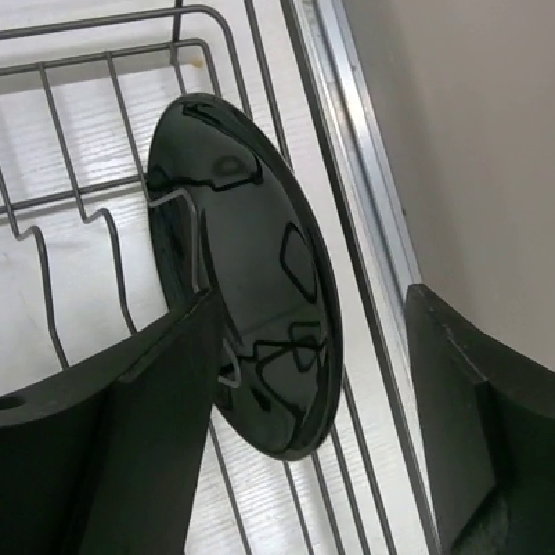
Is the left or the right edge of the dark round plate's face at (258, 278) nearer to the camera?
the right edge
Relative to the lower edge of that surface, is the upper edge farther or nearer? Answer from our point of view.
nearer
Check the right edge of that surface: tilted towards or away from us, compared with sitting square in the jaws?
towards us
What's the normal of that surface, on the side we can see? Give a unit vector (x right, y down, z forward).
x=-0.79, y=0.26, z=-0.56
